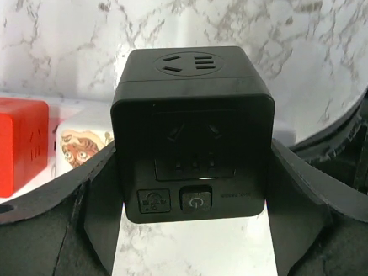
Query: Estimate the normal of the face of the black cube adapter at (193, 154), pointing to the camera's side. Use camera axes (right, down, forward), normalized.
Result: x=0.03, y=0.50, z=-0.87
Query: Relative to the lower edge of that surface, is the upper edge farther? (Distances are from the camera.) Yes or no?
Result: No.
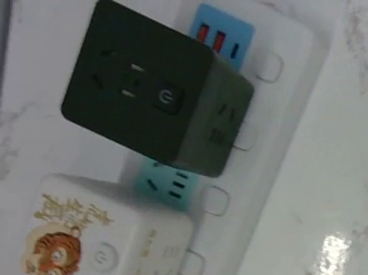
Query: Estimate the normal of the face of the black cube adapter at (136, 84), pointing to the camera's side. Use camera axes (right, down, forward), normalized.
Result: x=-0.40, y=-0.17, z=-0.90
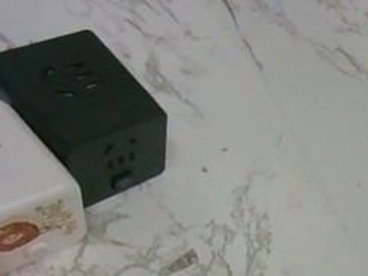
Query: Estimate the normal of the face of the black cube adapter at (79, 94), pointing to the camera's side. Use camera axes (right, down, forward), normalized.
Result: x=0.11, y=-0.62, z=-0.78
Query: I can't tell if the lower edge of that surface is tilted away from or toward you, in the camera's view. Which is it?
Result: Toward.
